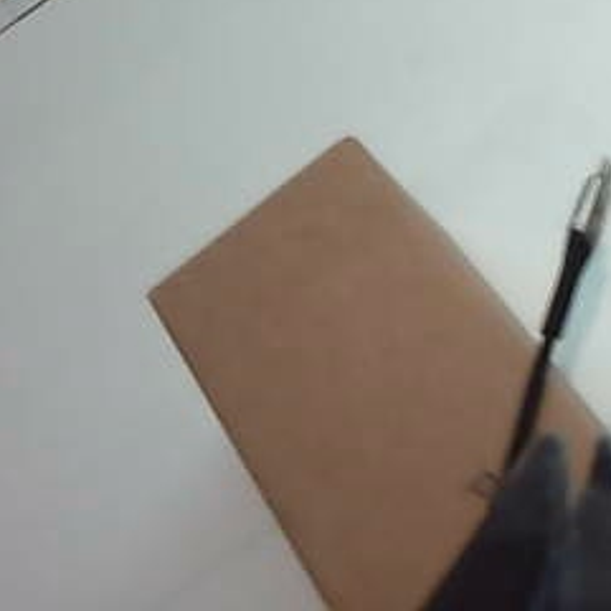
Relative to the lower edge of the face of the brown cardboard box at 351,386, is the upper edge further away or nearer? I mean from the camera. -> Further away.
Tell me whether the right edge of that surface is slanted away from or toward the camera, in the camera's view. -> Toward.
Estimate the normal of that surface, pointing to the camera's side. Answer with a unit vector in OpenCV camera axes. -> x=-0.45, y=-0.36, z=-0.81
